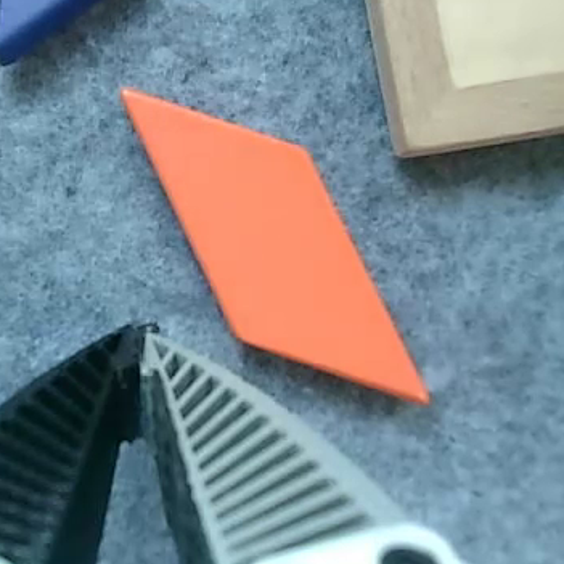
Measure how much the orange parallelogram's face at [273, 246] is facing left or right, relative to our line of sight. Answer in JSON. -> {"direction": "right", "degrees": 5}
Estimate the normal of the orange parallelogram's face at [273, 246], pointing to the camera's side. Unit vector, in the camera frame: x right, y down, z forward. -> (0.10, 0.01, -0.99)
